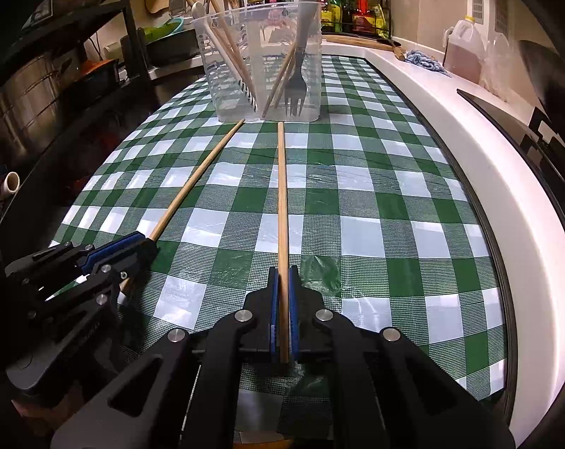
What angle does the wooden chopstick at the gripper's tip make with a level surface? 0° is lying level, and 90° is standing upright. 2°
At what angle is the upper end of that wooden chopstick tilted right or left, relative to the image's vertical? left by 1°
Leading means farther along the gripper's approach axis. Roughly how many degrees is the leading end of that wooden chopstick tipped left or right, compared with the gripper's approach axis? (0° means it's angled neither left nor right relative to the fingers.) left by 1°
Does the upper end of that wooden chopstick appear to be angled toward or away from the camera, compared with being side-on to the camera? away
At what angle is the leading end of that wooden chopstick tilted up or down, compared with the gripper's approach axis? up by 36°
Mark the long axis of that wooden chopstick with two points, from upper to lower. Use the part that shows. <281, 122> and <284, 363>
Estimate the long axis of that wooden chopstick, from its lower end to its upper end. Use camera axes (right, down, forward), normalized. [-0.01, -0.79, 0.62]
